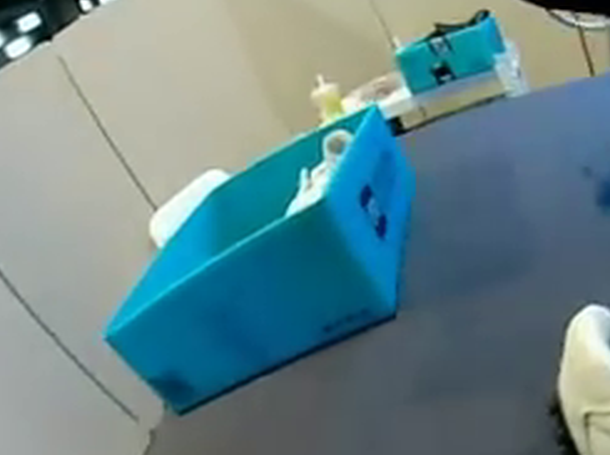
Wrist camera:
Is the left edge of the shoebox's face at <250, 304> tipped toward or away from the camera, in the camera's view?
away from the camera

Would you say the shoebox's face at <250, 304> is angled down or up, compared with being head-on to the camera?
down

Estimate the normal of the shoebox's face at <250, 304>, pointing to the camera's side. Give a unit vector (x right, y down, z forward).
[-0.18, 0.45, -0.87]

